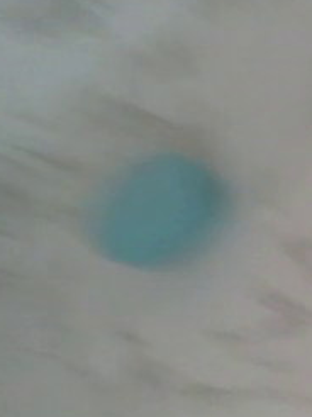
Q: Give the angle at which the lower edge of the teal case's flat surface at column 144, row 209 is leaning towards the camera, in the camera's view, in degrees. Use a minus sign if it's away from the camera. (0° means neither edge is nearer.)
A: 8
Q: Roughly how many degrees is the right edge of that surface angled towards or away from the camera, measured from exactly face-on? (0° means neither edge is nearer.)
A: 44° towards.
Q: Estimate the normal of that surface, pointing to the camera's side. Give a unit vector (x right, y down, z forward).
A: x=-0.68, y=-0.11, z=-0.72
